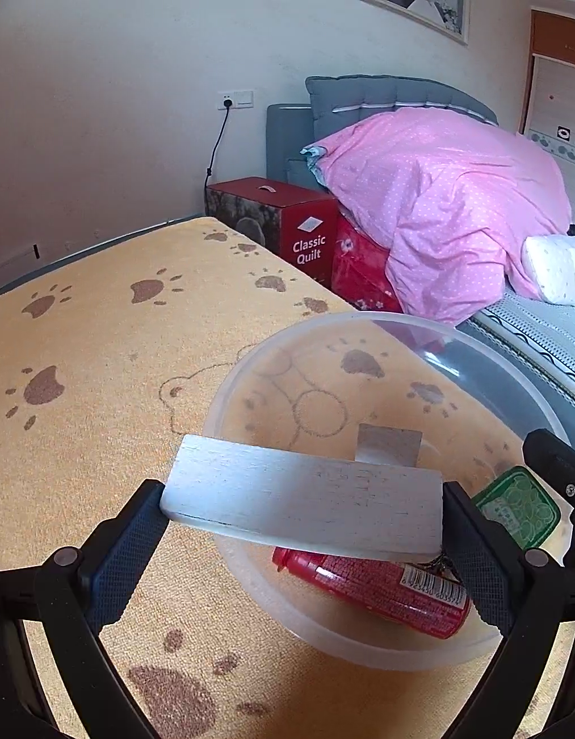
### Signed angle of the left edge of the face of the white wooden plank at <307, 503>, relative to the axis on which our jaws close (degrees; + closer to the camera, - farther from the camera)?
-1

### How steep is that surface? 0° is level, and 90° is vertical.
6 degrees.

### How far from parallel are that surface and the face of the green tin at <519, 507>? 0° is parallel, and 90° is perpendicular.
5 degrees.

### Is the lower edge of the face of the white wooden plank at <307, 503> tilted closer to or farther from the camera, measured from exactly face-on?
Closer to the camera.

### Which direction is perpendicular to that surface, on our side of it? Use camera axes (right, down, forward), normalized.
(-0.03, -0.66, -0.75)

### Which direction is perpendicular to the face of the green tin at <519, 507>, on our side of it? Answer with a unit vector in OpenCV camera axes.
(0.01, -0.71, -0.71)

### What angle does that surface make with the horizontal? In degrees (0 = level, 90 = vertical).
2 degrees.

